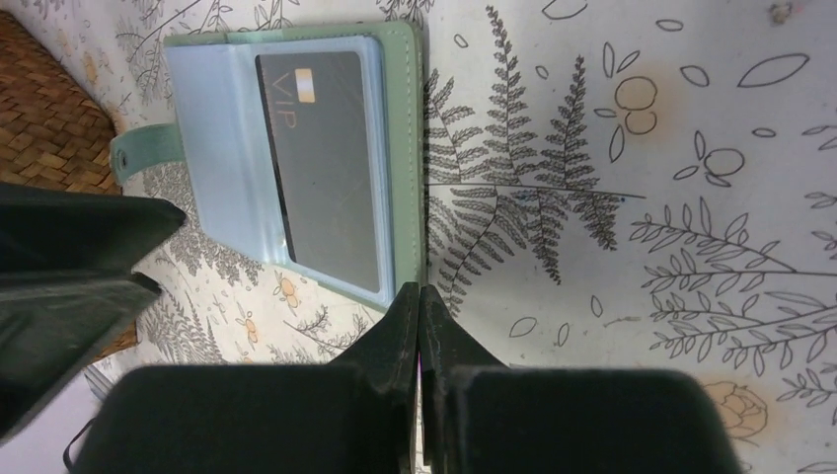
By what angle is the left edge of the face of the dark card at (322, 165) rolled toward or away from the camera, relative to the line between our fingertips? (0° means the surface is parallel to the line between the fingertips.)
35° away from the camera
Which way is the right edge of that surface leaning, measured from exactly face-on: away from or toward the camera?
toward the camera
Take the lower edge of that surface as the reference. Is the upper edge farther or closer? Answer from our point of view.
closer
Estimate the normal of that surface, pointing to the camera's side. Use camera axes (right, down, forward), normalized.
(-0.58, 0.34, -0.74)
